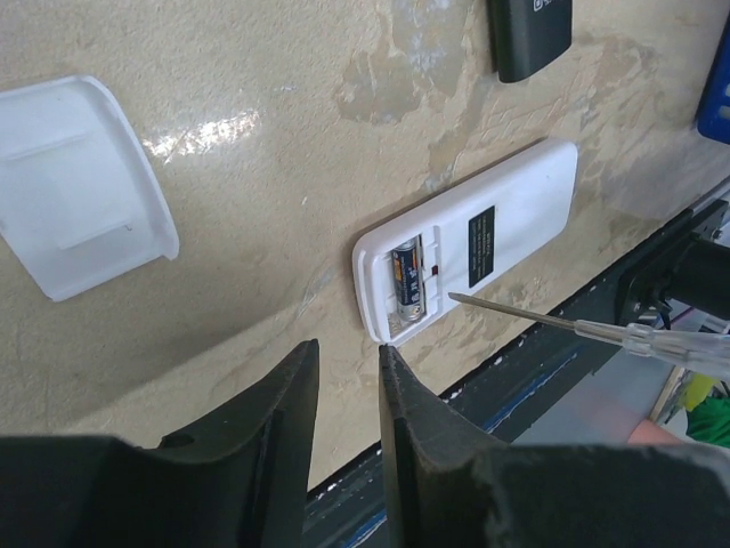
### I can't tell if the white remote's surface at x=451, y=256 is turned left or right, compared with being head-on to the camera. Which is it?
right

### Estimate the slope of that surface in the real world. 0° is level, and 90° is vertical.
7°

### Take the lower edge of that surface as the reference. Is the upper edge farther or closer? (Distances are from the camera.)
closer

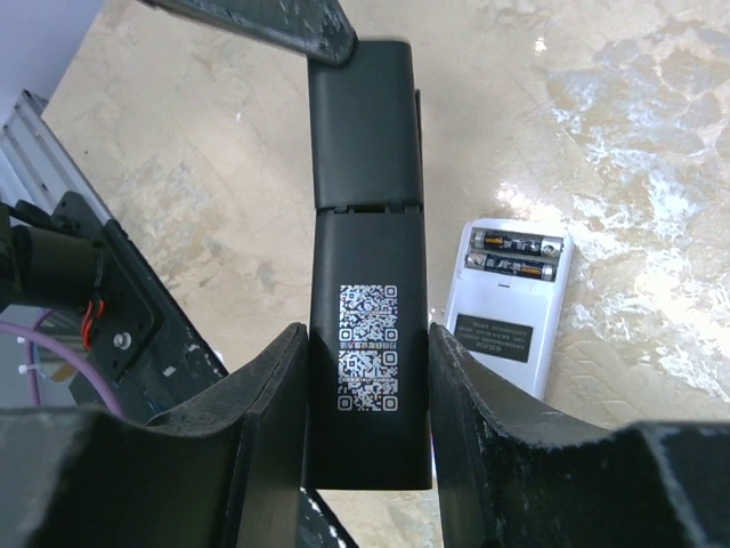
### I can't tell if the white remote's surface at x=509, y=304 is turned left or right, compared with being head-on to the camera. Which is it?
left

